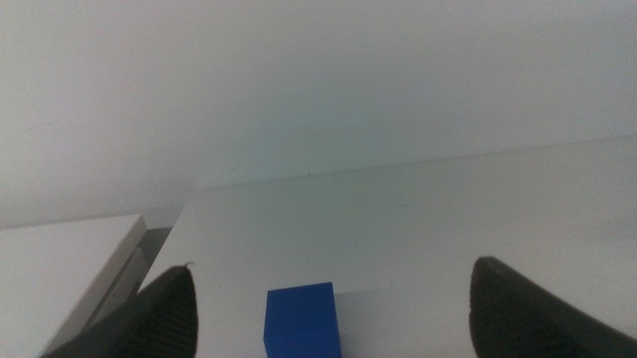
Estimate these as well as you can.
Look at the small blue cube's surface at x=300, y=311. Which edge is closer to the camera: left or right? the right edge
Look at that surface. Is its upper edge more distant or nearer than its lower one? more distant
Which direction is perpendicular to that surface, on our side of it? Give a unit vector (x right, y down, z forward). (-0.14, -0.89, -0.44)
